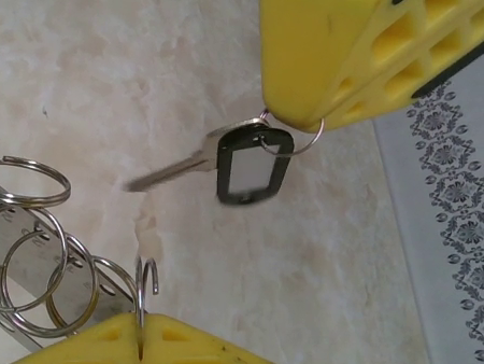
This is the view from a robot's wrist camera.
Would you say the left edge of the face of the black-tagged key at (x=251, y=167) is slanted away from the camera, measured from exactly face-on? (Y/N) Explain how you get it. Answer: Normal (right, down, forward): x=0.19, y=0.74, z=-0.65
Result: N
